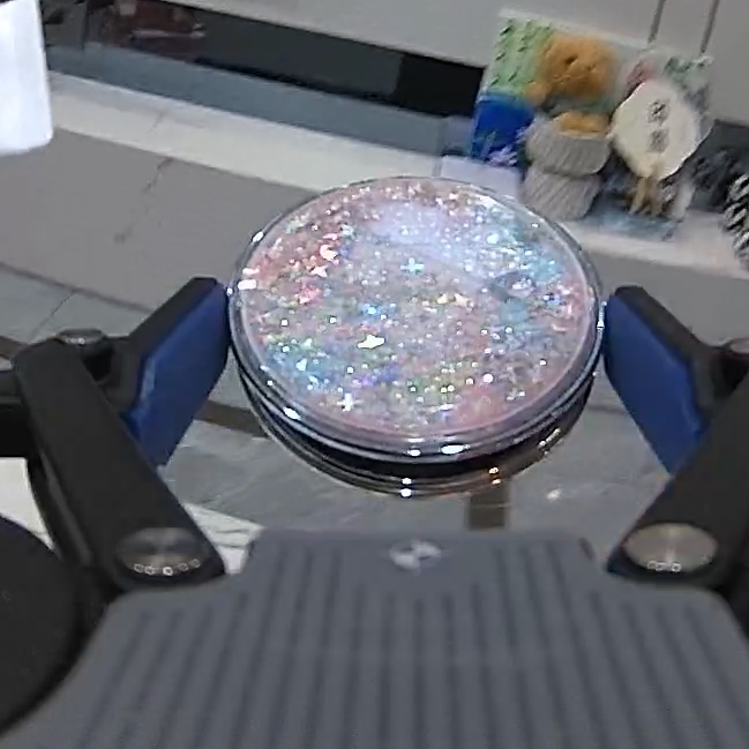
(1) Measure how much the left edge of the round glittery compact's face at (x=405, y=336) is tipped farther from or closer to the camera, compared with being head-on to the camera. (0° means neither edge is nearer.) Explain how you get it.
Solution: Normal (right, down, forward): x=-0.05, y=-0.51, z=-0.86
Result: Farther by 2 deg
